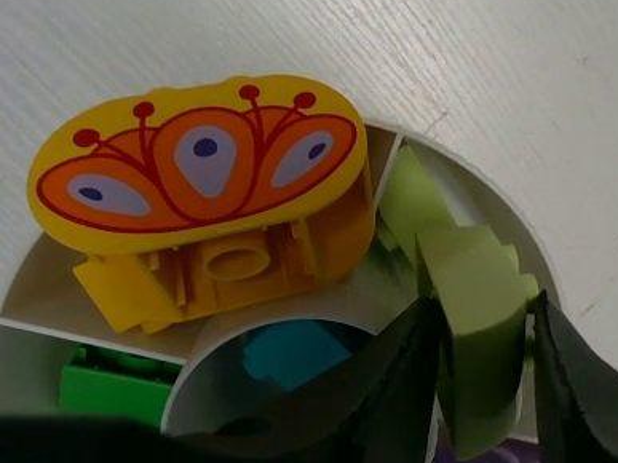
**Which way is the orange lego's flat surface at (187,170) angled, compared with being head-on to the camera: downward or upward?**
upward

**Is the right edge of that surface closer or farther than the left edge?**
closer

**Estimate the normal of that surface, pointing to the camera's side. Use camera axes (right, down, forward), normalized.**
x=-0.14, y=-0.49, z=-0.86

